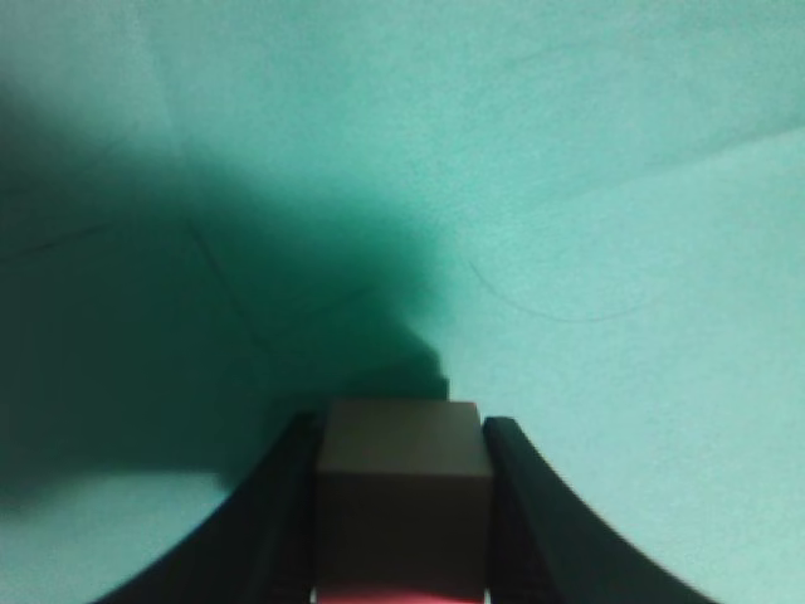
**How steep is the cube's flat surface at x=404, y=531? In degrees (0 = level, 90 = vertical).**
10 degrees

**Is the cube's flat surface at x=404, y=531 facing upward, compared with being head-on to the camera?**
No

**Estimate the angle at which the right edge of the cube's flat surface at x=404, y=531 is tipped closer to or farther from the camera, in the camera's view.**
Farther from the camera by 1 degree

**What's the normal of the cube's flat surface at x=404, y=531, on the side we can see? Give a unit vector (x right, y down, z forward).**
[0.01, 0.22, -0.98]

